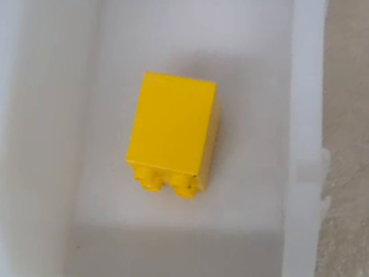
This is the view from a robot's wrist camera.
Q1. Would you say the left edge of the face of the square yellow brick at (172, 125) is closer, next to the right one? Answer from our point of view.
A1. no

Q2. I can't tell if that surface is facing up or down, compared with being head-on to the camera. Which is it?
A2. up

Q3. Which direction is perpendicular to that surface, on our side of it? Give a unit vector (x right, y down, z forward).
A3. [-0.15, -0.33, -0.93]

